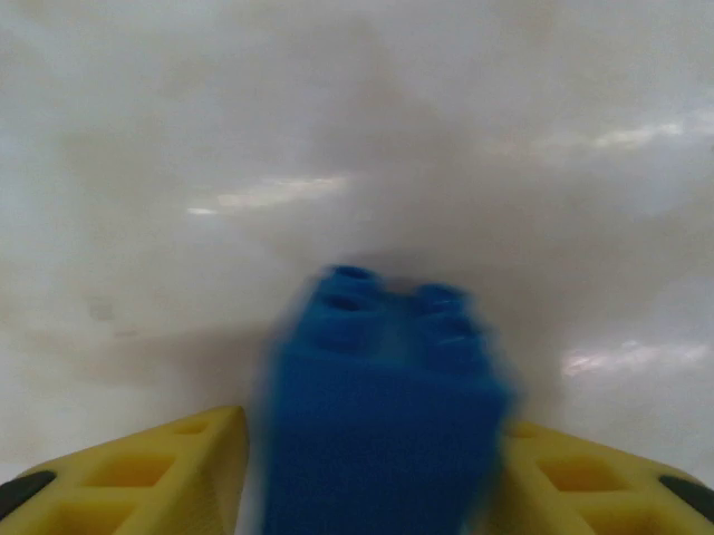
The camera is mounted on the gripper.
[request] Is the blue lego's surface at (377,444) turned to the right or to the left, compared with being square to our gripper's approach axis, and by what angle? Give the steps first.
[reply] Normal (right, down, forward): x=-0.08, y=0.29, z=-0.95
Fingers: x=-0.01, y=-0.43, z=0.90
Result: left by 5°
